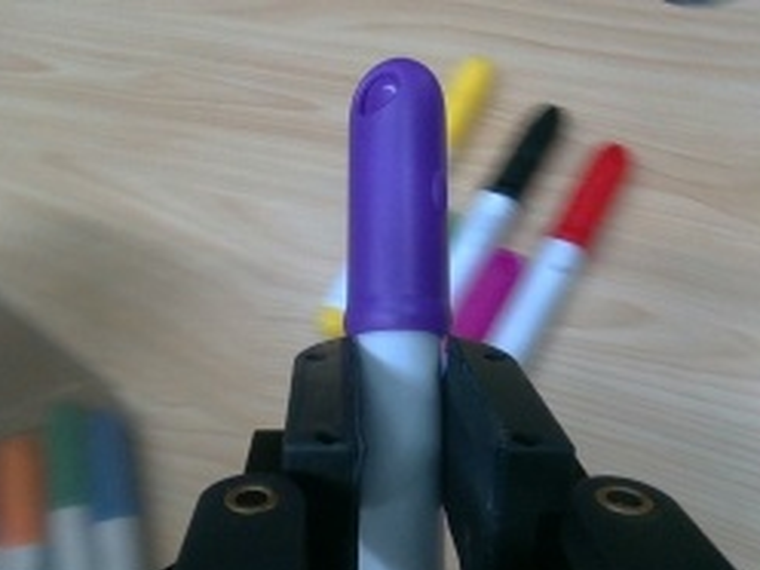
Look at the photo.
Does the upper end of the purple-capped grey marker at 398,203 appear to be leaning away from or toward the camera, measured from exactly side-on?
away from the camera

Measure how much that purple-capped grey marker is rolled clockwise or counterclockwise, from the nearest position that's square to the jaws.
clockwise by 1°

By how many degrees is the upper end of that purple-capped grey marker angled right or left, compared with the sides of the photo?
right by 1°

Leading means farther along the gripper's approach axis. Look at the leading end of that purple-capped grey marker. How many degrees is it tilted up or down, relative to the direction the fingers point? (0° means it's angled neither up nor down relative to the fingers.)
up by 65°

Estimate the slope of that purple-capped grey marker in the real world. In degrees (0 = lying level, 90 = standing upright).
11°

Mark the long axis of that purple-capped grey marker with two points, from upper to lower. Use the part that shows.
399,59 and 396,335

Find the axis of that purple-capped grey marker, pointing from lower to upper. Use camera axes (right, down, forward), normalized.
x=0.01, y=-0.96, z=0.26

